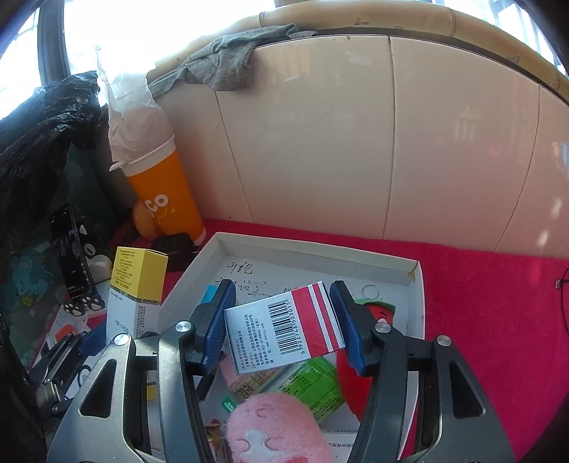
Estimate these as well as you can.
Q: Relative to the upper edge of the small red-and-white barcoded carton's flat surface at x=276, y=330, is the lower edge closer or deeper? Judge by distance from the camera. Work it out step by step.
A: Normal (right, down, forward): [-0.21, -0.59, -0.78]
Result: Closer.
